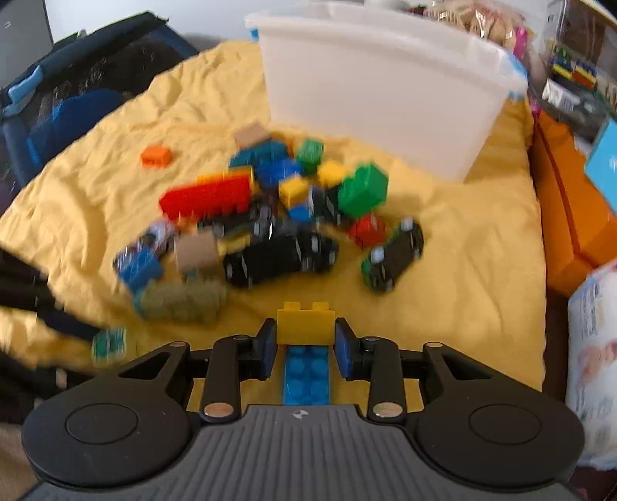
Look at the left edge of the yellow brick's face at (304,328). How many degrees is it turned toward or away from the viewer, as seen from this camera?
2 degrees away.
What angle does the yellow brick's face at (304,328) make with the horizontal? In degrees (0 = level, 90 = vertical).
36 degrees.
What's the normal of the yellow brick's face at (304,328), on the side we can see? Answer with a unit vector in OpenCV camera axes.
[-0.02, 0.01, -1.00]
